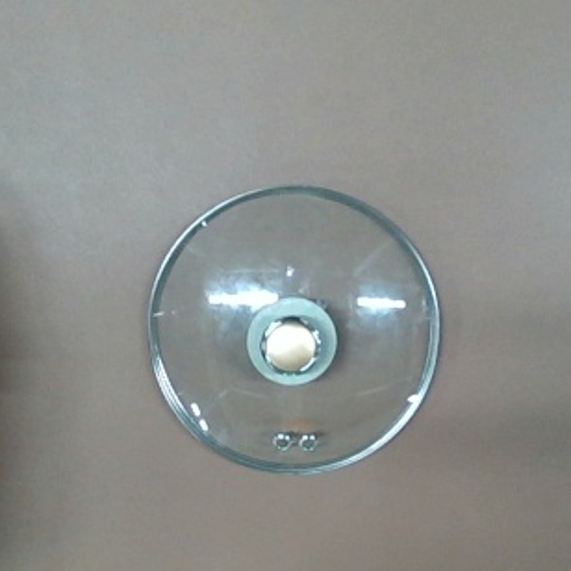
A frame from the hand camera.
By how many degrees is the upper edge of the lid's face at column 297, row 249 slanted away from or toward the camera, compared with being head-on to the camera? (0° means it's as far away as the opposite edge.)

1 deg toward the camera

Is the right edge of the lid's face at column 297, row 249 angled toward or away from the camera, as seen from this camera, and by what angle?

2 deg toward the camera

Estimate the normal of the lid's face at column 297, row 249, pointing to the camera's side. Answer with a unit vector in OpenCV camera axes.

x=-0.05, y=0.06, z=-1.00

